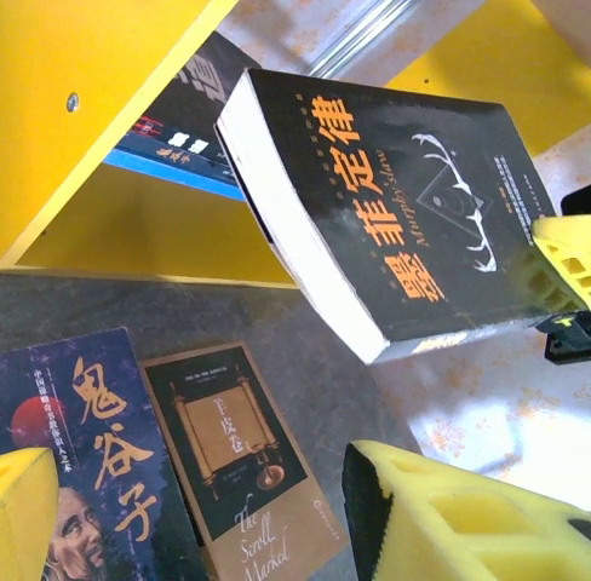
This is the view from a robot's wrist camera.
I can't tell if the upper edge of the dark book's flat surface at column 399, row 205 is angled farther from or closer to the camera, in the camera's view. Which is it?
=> Farther from the camera.
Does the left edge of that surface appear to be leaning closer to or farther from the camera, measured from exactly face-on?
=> Closer to the camera.
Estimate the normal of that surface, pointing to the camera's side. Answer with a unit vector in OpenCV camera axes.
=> (0.59, -0.39, -0.71)
